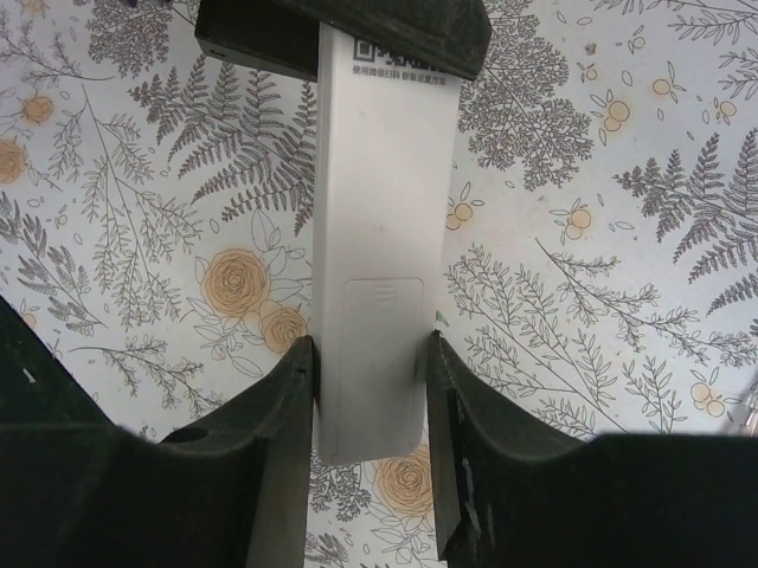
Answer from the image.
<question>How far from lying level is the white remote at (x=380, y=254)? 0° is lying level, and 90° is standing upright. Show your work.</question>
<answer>Ends: upper (x=399, y=28); lower (x=362, y=465)
Axis, lower to upper (right, down, forward): [0.08, -0.96, -0.27]
Up: [-0.14, -0.05, -0.99]
Result: 17 degrees</answer>
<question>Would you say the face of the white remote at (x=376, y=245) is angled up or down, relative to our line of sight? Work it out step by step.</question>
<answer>Normal (right, down, forward): [0.31, 0.28, -0.91]
Result: down</answer>
